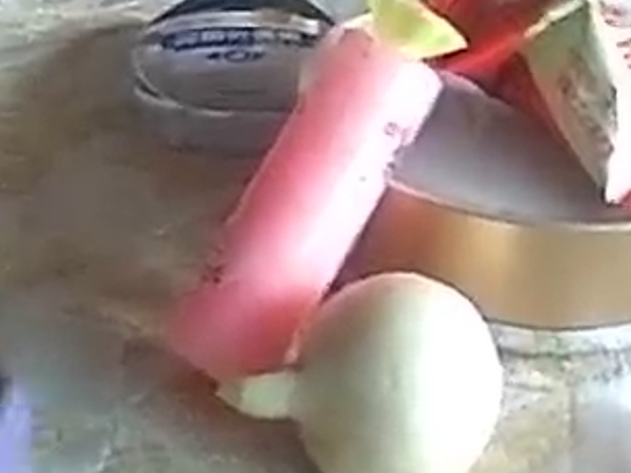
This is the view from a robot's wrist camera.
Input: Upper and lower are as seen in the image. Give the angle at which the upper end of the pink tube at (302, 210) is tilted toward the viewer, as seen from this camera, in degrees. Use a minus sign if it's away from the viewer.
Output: -8
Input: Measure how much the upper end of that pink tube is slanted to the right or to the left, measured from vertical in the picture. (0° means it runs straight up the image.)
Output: Right by 29 degrees.
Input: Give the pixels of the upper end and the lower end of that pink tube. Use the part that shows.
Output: (394, 41) and (210, 379)
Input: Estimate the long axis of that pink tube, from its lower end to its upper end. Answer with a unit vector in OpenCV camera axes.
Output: [0.48, -0.87, 0.12]
